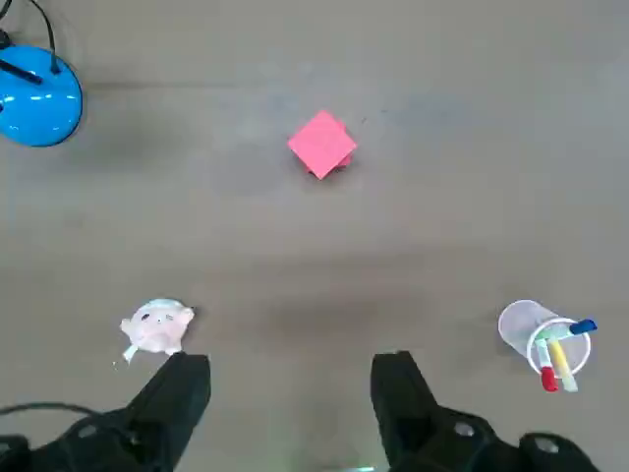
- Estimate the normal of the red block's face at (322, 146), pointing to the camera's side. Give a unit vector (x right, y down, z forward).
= (-0.03, 0.16, -0.99)
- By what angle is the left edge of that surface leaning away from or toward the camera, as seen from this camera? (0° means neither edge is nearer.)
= 0°
